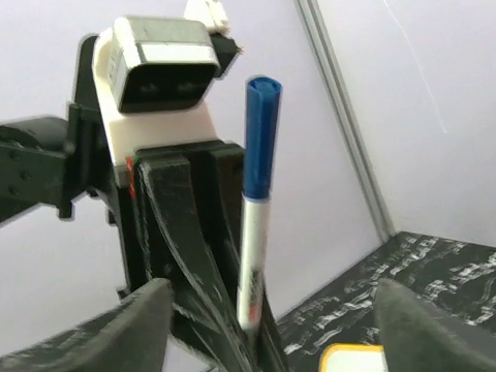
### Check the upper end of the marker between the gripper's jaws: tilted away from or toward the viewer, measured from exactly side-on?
Toward.

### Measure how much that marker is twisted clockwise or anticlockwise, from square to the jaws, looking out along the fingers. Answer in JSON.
{"direction": "clockwise", "degrees": 6}

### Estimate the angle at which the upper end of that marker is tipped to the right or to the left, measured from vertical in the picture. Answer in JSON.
{"direction": "right", "degrees": 3}

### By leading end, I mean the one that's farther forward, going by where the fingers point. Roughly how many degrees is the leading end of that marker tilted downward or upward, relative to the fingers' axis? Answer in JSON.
{"direction": "up", "degrees": 74}

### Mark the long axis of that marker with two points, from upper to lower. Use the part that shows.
(264, 76) and (248, 337)

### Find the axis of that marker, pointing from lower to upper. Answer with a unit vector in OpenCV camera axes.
(0.05, -0.90, -0.44)

